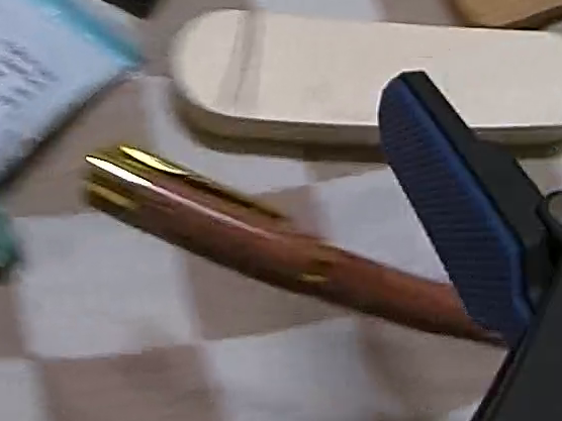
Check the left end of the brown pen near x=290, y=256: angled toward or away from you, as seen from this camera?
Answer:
Toward.
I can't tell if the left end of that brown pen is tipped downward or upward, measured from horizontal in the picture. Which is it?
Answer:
Up.
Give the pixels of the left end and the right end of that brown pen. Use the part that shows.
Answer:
x=85, y=160 and x=501, y=328
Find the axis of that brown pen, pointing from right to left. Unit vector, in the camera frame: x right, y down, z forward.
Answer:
x=-0.90, y=-0.41, z=-0.12
